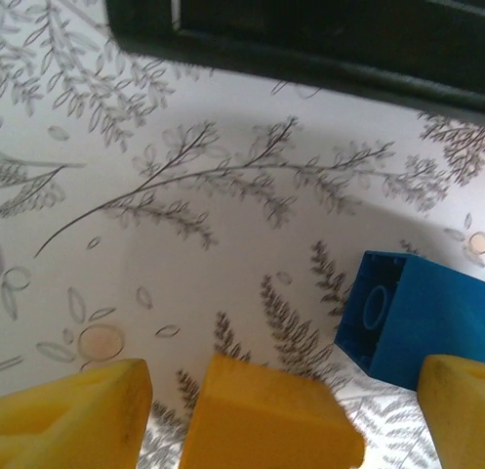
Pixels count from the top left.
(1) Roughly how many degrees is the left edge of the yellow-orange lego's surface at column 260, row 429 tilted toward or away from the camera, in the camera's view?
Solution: Toward by 5 degrees.
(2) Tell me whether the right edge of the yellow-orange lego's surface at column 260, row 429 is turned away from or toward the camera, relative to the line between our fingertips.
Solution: Away.
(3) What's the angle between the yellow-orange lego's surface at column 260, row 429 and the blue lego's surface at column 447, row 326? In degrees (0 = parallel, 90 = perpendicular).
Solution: 8 degrees.
